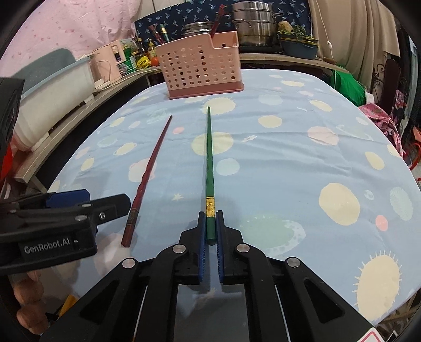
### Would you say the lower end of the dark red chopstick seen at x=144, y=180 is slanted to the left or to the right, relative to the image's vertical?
left

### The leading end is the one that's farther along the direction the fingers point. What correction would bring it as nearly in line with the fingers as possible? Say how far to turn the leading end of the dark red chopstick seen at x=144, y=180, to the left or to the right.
0°

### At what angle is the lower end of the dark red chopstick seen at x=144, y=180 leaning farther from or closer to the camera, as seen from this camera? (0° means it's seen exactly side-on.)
closer by 47°

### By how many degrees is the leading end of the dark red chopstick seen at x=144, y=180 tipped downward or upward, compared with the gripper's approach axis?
up by 32°

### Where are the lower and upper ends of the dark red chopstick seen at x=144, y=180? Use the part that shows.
x=124, y=247 and x=171, y=115

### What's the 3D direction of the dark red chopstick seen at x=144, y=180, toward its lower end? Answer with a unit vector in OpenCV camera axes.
[-0.01, 0.70, -0.71]

